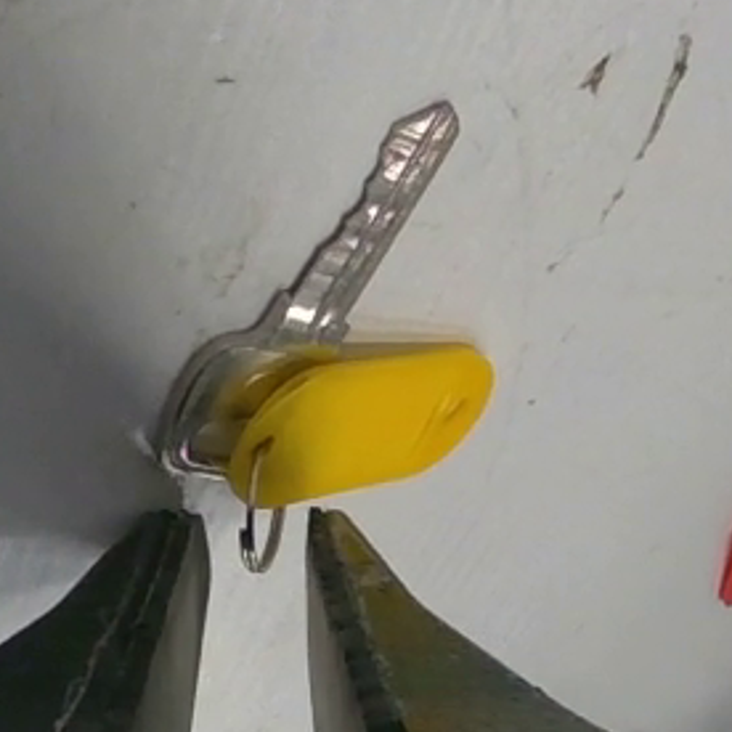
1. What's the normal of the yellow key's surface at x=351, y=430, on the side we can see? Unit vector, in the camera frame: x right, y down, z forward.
(0.62, 0.55, -0.56)
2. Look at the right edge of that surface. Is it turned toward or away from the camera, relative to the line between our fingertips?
away
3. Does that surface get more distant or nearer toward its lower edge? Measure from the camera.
more distant
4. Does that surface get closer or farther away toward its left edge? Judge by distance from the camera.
closer
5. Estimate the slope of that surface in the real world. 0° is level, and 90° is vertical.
3 degrees
